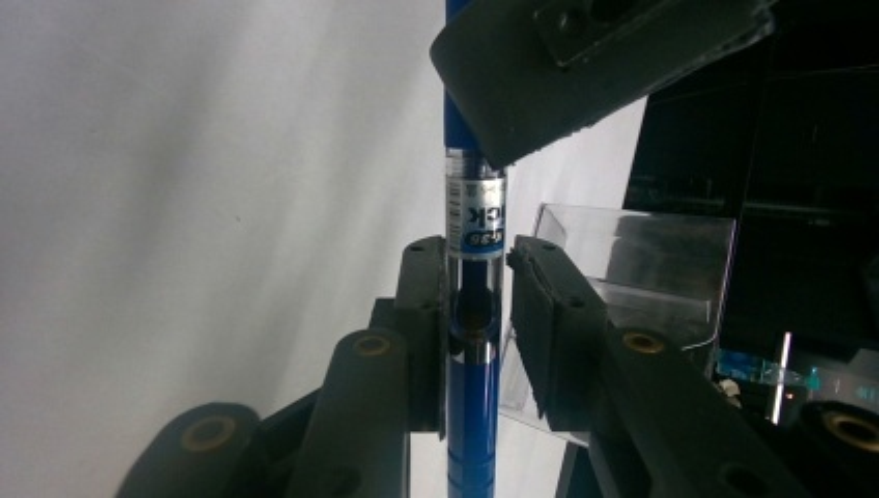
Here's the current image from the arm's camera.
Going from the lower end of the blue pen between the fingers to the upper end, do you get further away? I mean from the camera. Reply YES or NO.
NO
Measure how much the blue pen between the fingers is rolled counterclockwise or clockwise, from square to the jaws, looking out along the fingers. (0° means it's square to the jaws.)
CCW by 2°
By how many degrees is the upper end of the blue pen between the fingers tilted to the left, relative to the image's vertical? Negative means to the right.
0
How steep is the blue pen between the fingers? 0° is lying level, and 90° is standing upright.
0°
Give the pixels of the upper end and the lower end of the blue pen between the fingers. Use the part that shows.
<473, 95> and <474, 497>
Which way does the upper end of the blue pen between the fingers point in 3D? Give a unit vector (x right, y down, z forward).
[-0.03, -0.95, -0.30]
